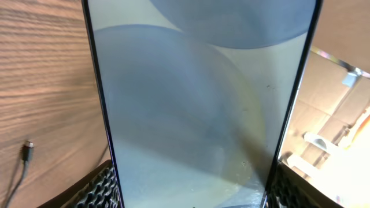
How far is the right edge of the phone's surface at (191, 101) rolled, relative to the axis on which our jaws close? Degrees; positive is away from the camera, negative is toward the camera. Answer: -3
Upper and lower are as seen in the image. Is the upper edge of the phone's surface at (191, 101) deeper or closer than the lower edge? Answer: closer
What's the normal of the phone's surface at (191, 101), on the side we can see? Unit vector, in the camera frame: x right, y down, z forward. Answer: [-0.05, 0.40, -0.92]
